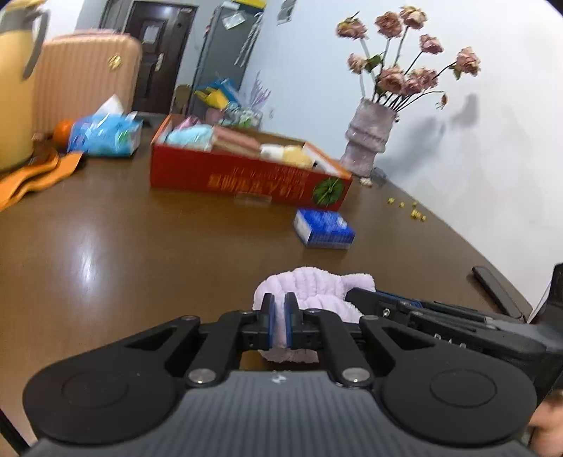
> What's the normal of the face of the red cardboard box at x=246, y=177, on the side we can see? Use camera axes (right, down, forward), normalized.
x=0.28, y=0.61, z=-0.74
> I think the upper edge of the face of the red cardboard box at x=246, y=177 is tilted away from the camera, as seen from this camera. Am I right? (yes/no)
No.
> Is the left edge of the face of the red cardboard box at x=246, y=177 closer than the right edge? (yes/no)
Yes.
